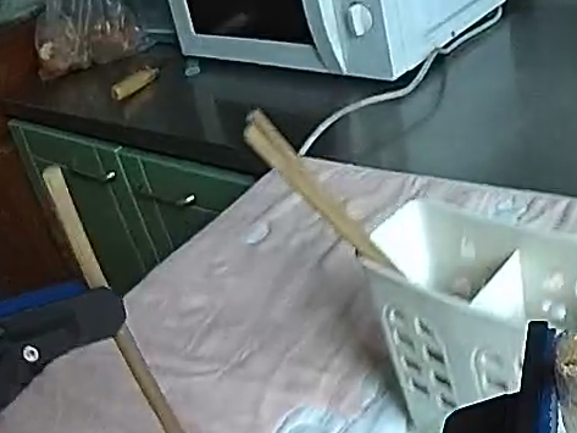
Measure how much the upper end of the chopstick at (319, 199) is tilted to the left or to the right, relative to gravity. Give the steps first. Ends: upper (246, 119); lower (396, 277)
Axis, lower to upper (right, down, forward): (-0.66, -0.65, -0.37)
Up: (-0.24, -0.83, -0.50)
Result: To the left by 27 degrees
